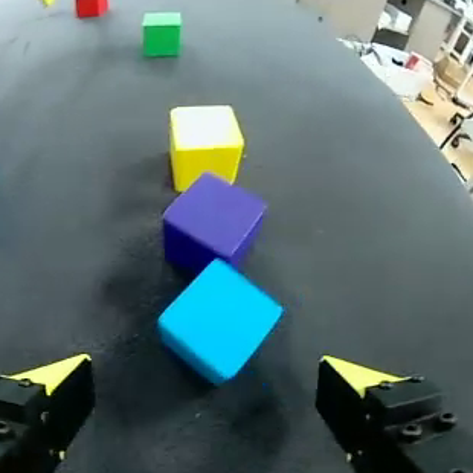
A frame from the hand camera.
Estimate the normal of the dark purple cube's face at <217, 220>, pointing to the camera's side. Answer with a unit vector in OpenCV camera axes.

x=0.16, y=-0.51, z=-0.85

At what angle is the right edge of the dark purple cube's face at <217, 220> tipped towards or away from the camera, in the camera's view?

8 degrees away

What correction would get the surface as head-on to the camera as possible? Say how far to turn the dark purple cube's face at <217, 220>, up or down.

Turn it 34 degrees down

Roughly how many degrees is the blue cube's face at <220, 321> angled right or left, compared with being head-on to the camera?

7 degrees right

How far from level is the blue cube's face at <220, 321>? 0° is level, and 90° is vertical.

1 degree

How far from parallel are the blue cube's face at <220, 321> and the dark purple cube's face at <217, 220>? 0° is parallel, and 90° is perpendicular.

1 degree

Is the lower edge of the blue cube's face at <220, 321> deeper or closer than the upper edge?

Closer

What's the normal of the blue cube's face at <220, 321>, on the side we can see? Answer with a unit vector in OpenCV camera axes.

x=0.16, y=-0.49, z=-0.85

